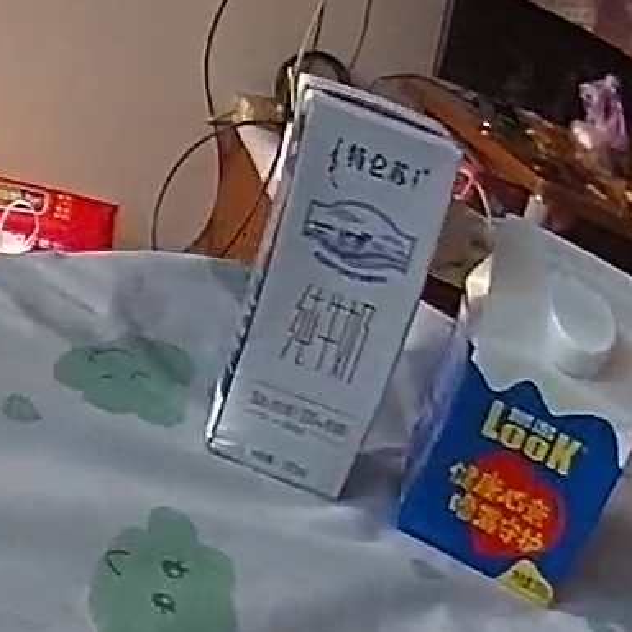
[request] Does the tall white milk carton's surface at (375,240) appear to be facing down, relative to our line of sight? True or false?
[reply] True
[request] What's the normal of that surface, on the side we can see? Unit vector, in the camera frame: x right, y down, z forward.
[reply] (0.03, 0.40, -0.92)
